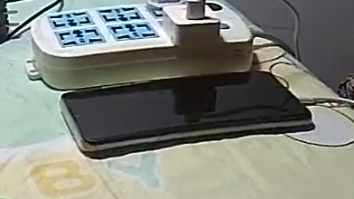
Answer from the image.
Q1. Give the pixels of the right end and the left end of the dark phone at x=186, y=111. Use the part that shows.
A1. x=308, y=97 and x=64, y=132

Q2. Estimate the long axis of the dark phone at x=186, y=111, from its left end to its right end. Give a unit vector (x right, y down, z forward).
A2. (0.92, -0.14, 0.36)

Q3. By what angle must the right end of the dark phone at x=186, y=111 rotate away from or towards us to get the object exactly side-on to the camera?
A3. Turn it 22° towards us

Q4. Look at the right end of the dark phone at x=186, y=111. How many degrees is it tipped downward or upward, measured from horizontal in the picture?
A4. 8° up

